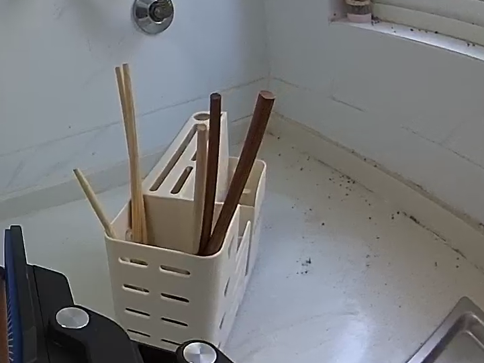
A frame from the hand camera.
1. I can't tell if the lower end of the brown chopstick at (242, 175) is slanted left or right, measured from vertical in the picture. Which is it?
Left
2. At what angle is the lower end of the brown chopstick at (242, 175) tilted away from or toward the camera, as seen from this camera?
38° away from the camera
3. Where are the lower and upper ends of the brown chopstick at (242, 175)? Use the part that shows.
(208, 256) and (268, 92)
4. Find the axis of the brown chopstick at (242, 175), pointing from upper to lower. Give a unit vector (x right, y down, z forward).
[-0.29, 0.74, 0.60]
